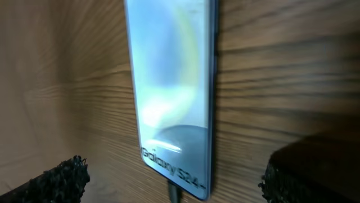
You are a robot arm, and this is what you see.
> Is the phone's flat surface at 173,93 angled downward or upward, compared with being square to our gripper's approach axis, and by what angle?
7° upward
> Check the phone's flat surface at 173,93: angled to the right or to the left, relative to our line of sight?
to the left
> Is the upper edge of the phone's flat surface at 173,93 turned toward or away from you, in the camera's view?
toward me
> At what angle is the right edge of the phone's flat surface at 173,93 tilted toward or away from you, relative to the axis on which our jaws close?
42° toward me
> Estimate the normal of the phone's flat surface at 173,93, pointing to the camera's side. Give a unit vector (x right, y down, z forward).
[-0.67, 0.23, -0.71]
